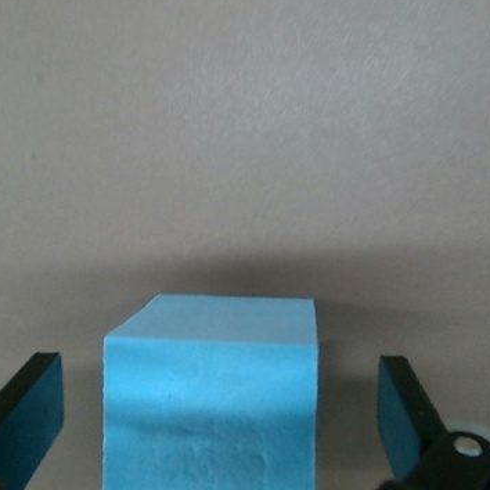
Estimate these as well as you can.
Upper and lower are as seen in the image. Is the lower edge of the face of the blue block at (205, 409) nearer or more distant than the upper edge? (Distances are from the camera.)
more distant
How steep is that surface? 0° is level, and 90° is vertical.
2 degrees
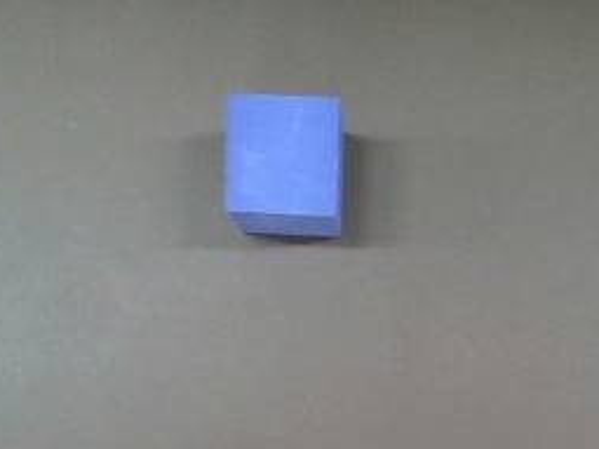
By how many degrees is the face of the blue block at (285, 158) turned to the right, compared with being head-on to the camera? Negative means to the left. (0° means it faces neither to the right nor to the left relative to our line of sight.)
-3
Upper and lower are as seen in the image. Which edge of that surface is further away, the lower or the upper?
the upper edge
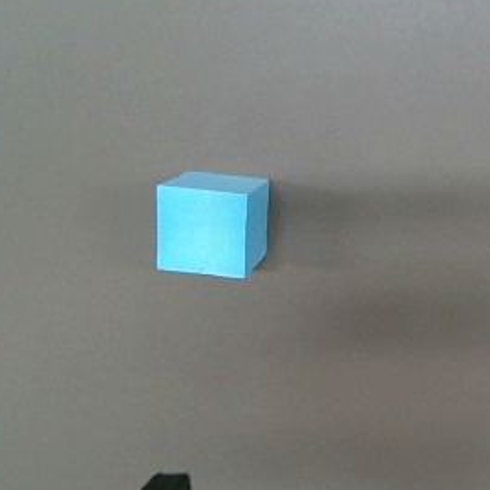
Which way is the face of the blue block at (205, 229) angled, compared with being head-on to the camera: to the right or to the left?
to the left
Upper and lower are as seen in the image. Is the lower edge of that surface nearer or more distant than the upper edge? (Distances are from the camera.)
more distant
